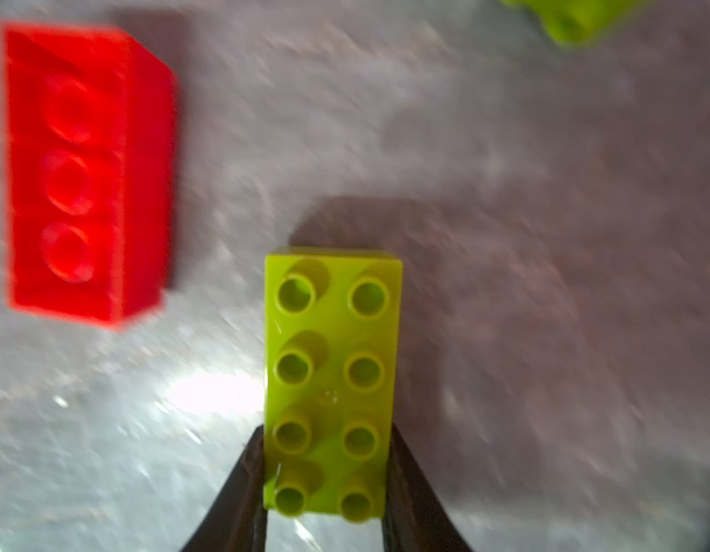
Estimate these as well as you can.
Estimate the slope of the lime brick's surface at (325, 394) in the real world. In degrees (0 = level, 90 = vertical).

4°

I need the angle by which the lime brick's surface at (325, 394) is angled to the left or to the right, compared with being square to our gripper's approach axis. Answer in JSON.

{"direction": "left", "degrees": 4}

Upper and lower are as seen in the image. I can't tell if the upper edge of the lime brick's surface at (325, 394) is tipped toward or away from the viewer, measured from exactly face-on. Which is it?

Toward

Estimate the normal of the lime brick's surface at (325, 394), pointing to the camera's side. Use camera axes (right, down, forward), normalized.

(0.05, 0.12, -0.99)

